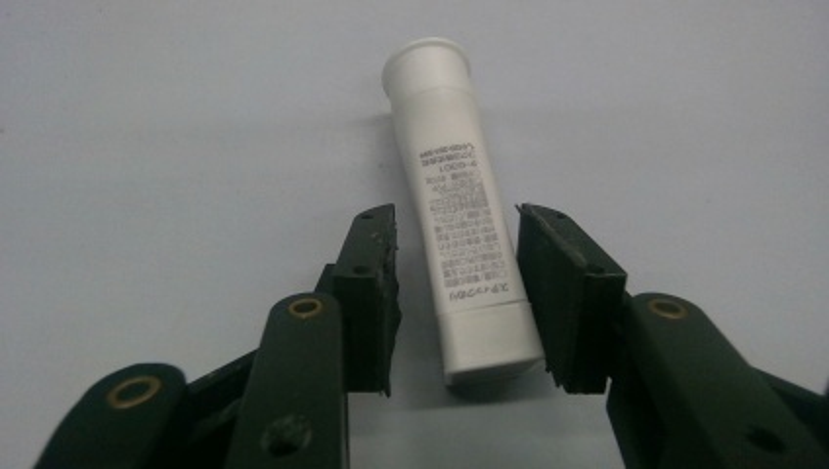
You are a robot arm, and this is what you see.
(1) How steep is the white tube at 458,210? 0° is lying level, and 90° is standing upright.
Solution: 9°.
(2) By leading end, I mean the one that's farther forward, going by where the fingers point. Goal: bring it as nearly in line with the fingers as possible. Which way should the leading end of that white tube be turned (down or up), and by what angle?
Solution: Turn it down by 51°.
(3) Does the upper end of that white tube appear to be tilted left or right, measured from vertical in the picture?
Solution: Left.
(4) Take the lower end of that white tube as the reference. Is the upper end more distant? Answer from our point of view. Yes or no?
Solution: Yes.
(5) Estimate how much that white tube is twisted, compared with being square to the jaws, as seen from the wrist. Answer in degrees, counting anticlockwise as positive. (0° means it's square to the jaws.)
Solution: 13
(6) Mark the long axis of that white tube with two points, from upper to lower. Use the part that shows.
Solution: 418,41 and 498,375
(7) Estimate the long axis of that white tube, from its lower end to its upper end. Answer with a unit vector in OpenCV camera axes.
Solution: (-0.18, -0.92, 0.35)
